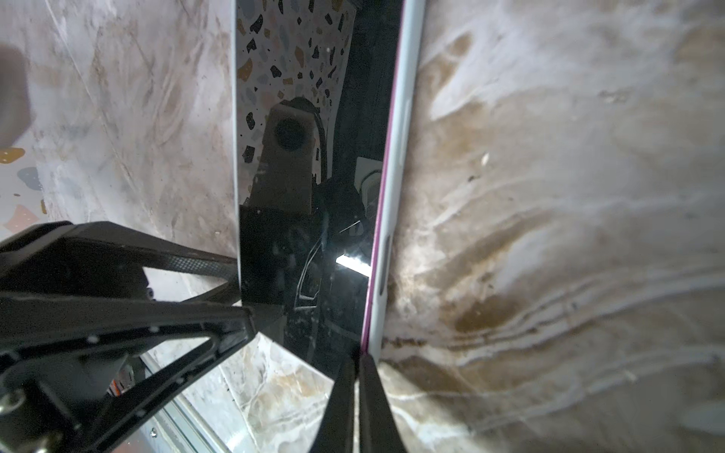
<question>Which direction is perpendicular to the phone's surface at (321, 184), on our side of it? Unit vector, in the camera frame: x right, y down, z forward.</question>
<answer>(-0.47, 0.18, -0.87)</answer>
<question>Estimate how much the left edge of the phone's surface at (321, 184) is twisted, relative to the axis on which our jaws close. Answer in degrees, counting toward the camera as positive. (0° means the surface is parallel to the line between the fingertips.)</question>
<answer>-29</answer>
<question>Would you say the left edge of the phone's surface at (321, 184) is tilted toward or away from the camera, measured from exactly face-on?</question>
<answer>away</answer>
